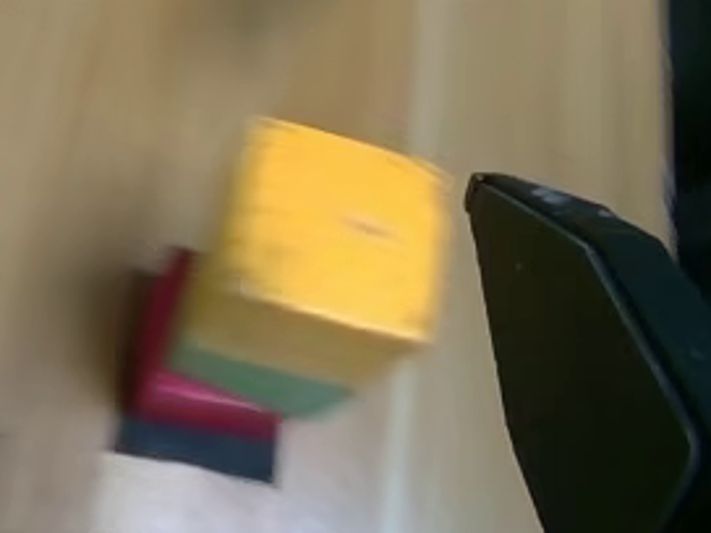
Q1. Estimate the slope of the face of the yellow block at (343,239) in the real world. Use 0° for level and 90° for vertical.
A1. 7°

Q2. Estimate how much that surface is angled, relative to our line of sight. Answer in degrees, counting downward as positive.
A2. -15

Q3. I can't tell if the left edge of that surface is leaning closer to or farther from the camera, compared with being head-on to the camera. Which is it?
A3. closer

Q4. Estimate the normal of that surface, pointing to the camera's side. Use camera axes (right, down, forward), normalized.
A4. (0.28, -0.22, -0.93)

